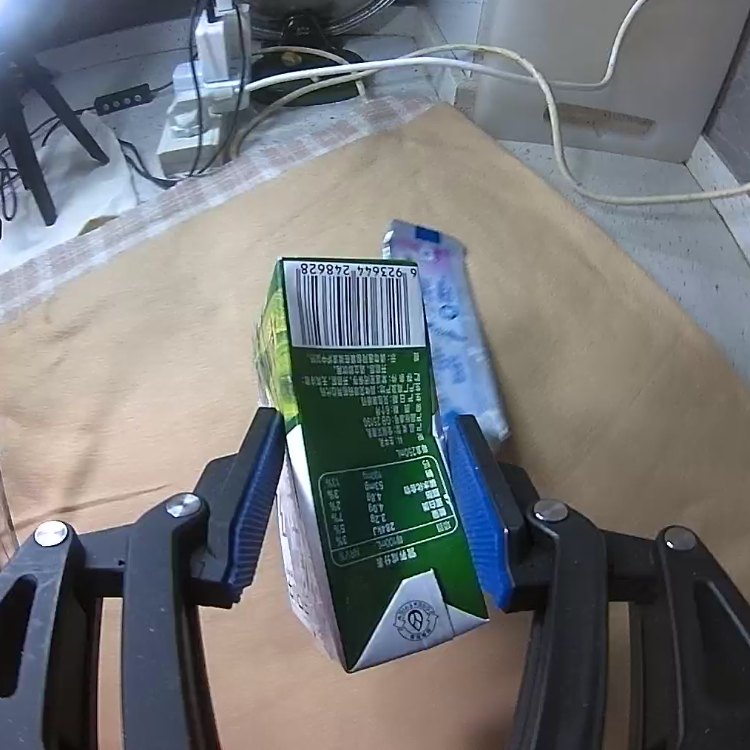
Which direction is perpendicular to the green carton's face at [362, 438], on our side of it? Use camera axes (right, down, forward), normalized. x=0.41, y=-0.27, z=-0.87
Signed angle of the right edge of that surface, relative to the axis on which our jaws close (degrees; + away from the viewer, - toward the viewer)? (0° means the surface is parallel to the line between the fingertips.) 22
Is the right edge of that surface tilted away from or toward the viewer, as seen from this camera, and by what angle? away from the viewer by 23°
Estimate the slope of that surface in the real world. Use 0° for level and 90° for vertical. 23°
